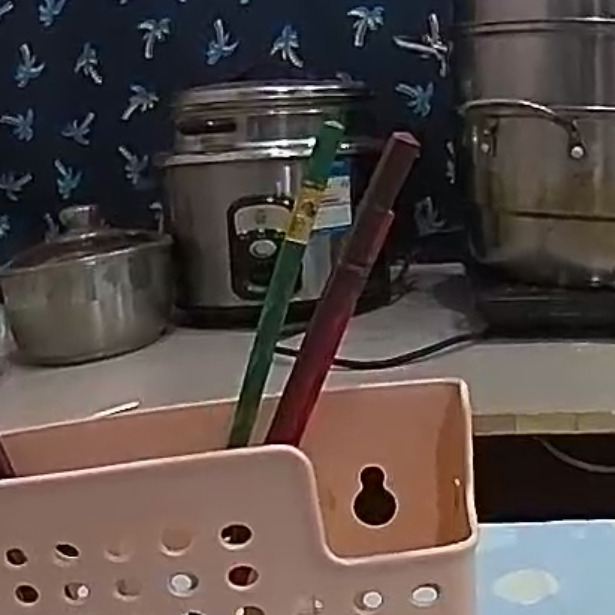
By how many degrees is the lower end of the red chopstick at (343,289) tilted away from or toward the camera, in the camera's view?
Away by 22°
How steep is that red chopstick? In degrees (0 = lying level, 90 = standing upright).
62°
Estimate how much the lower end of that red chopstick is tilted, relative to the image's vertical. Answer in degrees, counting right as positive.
-22
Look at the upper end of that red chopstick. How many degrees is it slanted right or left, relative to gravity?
Right by 25°
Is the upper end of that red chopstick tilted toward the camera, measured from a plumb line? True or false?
True
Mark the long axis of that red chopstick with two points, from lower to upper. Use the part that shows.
(281,449) and (410,133)
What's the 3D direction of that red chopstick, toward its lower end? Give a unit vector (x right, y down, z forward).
(-0.31, 0.87, 0.39)
